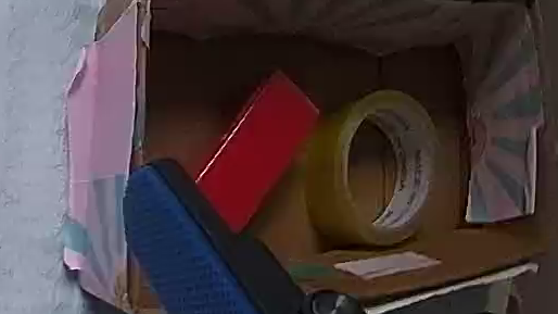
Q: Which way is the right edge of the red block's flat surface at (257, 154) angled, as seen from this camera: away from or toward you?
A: away
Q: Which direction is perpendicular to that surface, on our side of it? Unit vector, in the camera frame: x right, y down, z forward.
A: [0.53, -0.10, -0.84]
